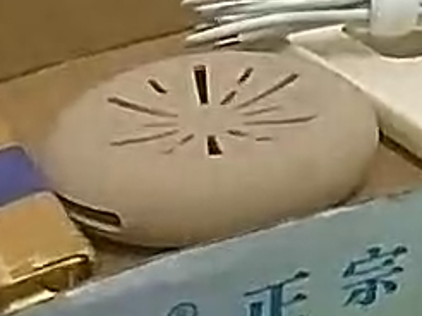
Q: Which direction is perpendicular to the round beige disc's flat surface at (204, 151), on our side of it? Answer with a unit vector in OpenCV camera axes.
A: [-0.06, -0.87, -0.49]
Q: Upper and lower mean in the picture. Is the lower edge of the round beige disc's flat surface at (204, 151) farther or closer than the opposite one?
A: closer
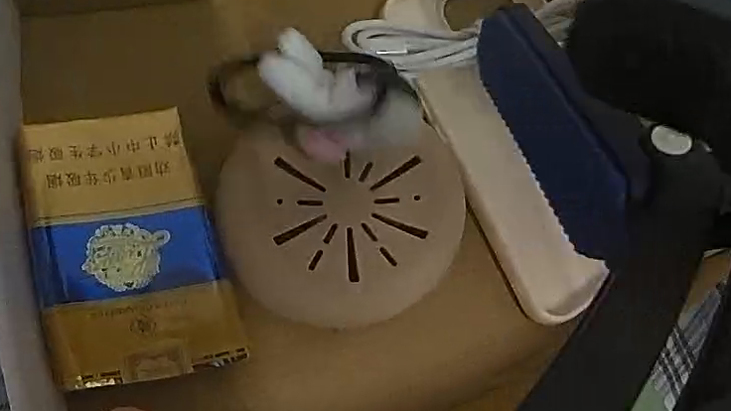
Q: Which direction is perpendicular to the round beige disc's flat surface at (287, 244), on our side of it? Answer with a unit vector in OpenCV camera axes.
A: [0.30, -0.20, -0.93]
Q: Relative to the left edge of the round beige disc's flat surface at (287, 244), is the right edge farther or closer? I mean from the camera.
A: farther
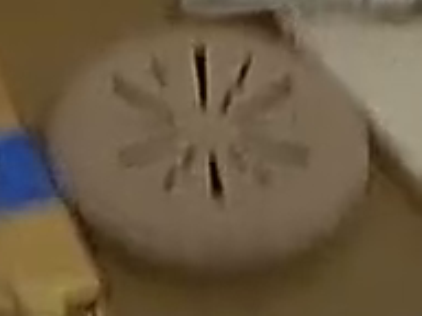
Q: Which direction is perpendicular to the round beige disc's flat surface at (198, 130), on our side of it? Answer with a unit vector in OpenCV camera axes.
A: [0.07, -0.68, -0.73]
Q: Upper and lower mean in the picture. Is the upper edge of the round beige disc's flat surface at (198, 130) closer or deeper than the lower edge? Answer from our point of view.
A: deeper
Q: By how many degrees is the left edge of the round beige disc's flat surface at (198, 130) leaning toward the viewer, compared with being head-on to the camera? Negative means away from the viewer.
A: 5
